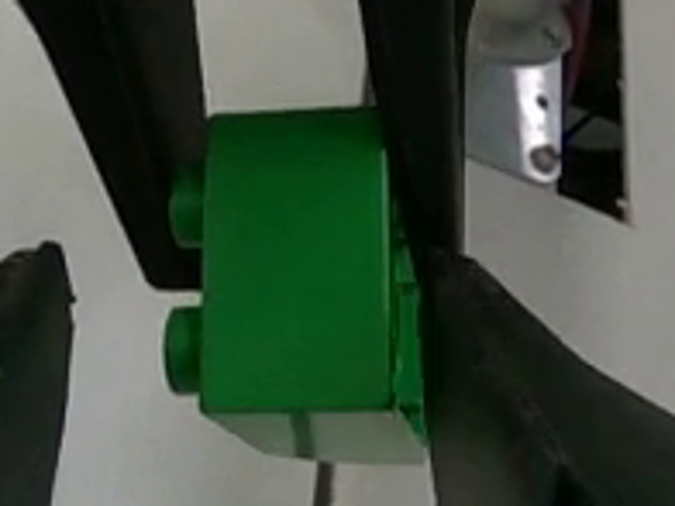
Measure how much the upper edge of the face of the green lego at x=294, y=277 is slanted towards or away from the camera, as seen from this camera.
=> 12 degrees away
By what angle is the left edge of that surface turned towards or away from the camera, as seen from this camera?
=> 13 degrees away
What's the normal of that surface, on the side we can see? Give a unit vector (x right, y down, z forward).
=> (-0.18, -0.21, -0.96)
